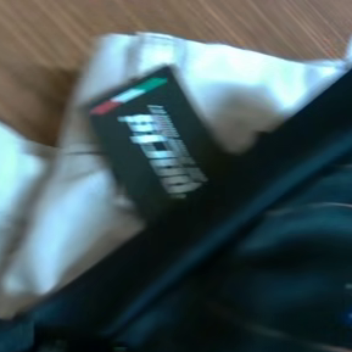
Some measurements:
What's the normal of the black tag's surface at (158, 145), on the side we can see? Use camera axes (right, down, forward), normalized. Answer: (0.30, -0.32, -0.90)
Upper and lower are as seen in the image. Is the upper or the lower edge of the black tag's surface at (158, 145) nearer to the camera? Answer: lower
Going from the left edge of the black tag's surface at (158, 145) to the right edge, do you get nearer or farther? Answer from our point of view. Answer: farther
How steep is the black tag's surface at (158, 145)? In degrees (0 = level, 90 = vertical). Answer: 11 degrees
